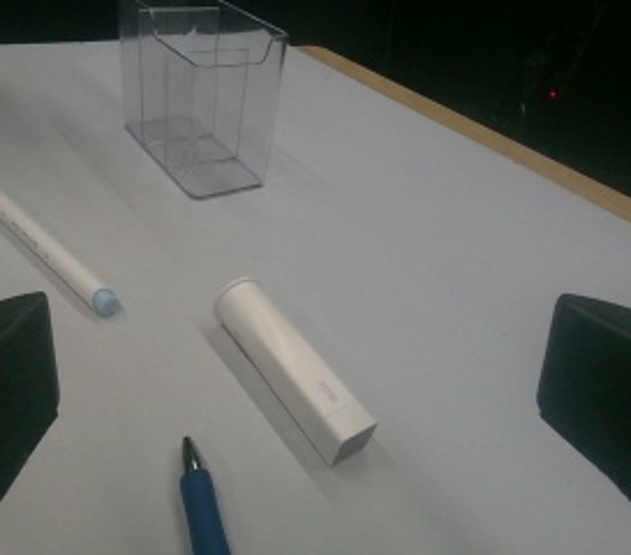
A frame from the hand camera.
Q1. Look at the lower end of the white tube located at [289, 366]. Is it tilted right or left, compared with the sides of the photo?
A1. right

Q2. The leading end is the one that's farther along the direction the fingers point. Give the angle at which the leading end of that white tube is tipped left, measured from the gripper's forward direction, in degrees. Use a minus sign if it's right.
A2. 35

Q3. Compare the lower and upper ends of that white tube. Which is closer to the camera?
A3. lower

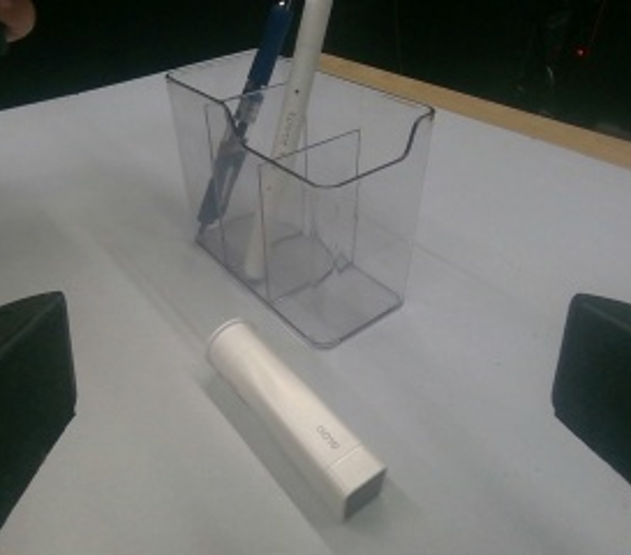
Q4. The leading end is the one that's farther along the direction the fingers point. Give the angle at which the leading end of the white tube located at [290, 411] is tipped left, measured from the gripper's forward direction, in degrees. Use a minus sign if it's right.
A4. 37

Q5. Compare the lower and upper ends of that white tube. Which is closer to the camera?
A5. lower

